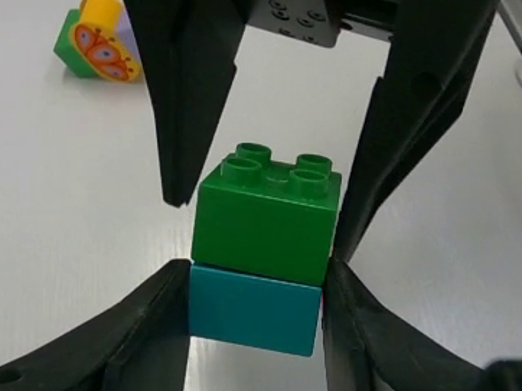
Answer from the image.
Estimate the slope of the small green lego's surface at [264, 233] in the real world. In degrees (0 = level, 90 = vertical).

53 degrees

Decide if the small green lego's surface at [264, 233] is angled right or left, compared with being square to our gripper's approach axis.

Left

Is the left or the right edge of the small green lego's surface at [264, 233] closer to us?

The right edge

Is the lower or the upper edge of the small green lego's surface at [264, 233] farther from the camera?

The lower edge

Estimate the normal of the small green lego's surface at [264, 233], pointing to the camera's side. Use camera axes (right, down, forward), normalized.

x=-0.15, y=0.32, z=-0.93

